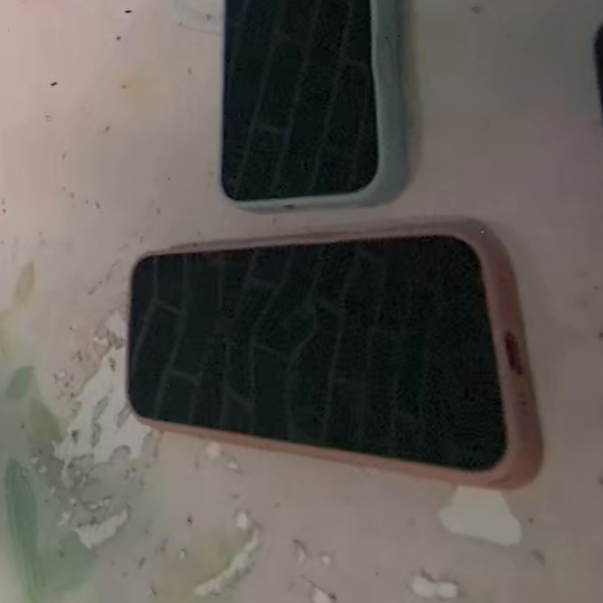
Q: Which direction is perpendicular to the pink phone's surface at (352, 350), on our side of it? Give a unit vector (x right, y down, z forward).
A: (-0.63, -0.24, -0.74)
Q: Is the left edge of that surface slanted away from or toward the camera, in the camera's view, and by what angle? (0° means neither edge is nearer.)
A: away by 38°
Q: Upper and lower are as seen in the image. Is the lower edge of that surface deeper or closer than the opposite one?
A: closer
